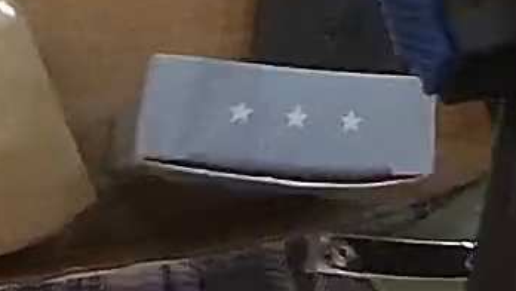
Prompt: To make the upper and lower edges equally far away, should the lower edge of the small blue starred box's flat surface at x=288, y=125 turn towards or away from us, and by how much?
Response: Turn it 7° away from us

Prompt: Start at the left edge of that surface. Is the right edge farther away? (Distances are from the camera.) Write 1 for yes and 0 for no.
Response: 1

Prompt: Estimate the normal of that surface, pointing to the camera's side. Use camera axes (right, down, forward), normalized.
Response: [0.22, -0.10, -0.97]

